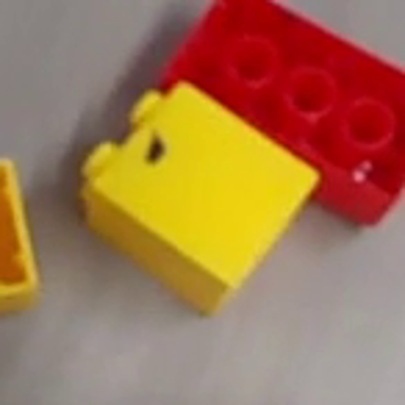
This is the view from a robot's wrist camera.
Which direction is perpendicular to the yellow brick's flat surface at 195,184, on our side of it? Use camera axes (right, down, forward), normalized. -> x=0.11, y=-0.26, z=-0.96
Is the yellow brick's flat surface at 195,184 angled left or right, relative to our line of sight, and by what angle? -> Right by 6°
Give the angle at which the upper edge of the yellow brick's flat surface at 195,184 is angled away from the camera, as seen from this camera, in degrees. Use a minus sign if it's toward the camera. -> 16
